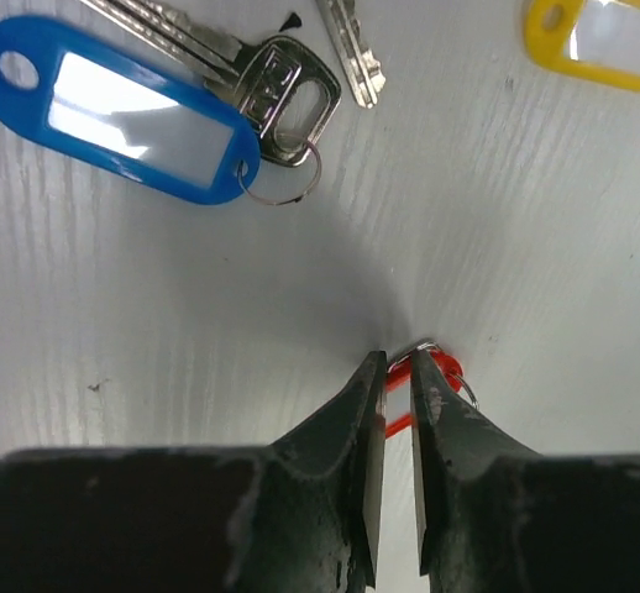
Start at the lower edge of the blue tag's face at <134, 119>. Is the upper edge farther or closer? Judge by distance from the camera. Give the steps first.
Normal (right, down, forward): (0.18, 0.50, -0.84)
Result: Closer
